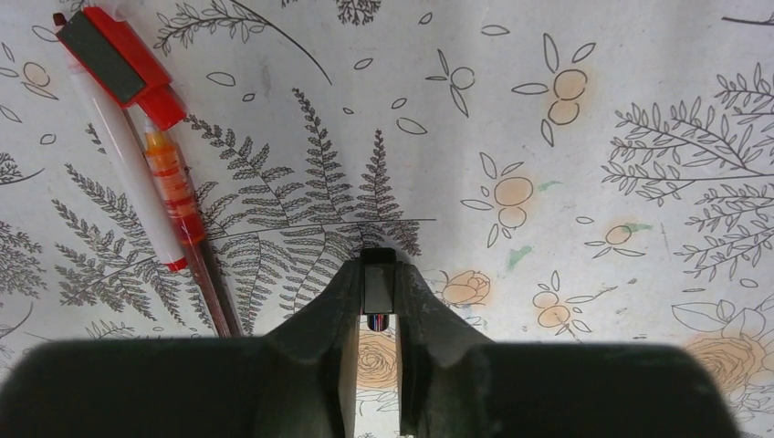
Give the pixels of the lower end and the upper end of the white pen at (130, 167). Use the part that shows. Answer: (180, 269) and (69, 44)
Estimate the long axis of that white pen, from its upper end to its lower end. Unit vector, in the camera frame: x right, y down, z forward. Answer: x=0.14, y=0.87, z=0.47
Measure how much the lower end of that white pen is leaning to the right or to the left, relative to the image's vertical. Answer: To the right by 26 deg.
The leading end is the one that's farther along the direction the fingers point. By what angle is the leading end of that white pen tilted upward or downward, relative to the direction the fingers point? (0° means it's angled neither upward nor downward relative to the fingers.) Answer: Upward by 69 deg.
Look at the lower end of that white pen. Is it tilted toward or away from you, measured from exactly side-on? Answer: Away from me.
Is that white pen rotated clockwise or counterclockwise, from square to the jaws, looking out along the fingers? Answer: Counterclockwise.
